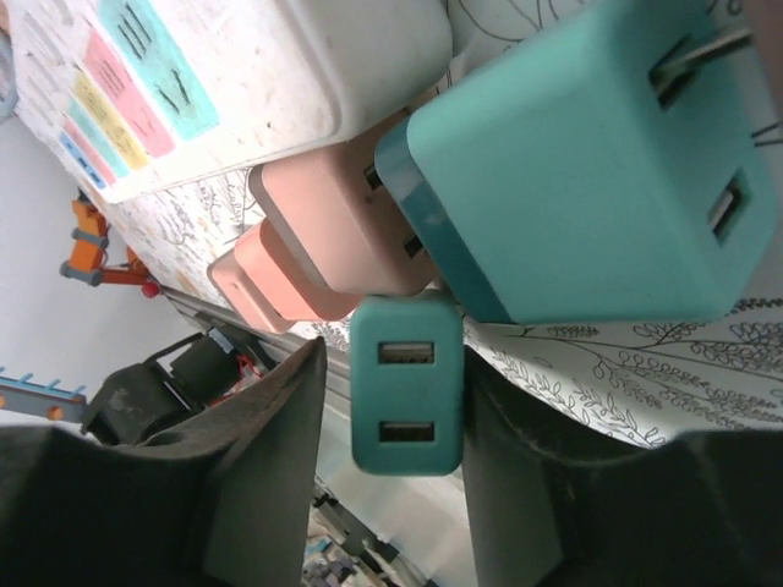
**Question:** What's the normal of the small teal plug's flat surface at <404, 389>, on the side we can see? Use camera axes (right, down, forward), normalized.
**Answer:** x=-0.09, y=0.16, z=-0.98

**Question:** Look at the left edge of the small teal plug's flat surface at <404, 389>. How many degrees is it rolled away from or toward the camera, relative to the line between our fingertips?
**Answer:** 4° away from the camera

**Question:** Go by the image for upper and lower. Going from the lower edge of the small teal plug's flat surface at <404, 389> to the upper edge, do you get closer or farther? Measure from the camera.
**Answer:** closer

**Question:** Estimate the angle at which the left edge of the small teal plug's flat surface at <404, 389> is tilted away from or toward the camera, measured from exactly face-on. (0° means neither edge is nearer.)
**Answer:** 4° away from the camera

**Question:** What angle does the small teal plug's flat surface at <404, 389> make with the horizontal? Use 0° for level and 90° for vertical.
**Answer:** 52°

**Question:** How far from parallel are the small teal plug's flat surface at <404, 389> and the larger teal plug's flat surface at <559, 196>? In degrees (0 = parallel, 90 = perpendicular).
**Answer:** 51°

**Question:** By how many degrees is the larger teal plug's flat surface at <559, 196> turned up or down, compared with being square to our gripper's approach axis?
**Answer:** 1° down

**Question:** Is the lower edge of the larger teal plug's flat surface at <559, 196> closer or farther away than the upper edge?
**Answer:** farther away

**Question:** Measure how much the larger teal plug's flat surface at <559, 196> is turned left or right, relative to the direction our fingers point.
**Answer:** 39° left

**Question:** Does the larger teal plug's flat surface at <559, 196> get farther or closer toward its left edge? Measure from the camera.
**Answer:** farther

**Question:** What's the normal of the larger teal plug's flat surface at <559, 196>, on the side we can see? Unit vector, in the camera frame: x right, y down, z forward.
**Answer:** x=-0.63, y=0.60, z=-0.49

